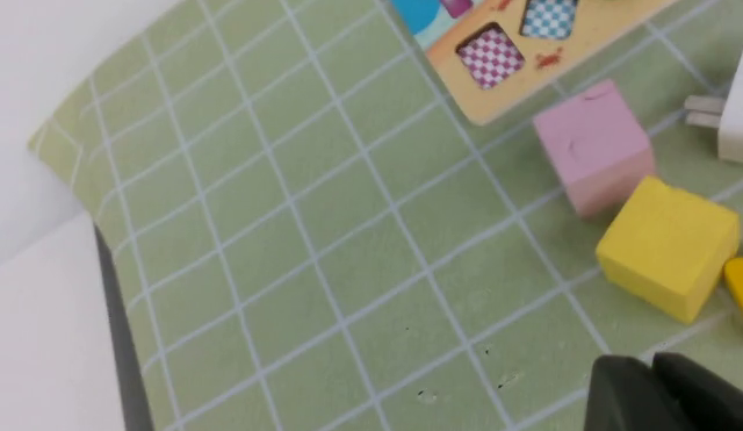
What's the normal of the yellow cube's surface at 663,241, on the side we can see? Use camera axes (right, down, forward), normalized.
x=-0.43, y=-0.39, z=-0.81
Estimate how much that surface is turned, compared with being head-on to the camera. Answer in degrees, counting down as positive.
-21
